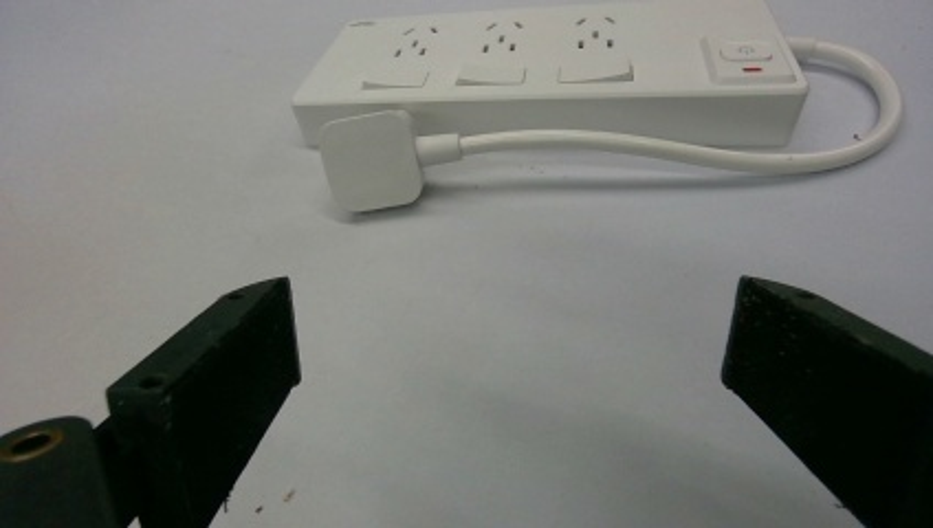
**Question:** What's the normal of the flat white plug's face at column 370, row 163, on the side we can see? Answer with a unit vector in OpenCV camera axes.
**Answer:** x=-0.01, y=0.41, z=-0.91

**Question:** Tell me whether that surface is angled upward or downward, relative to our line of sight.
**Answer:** downward

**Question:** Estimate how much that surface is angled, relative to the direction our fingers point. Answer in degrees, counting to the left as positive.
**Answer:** 1

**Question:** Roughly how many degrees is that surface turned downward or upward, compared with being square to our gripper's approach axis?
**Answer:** downward by 6 degrees

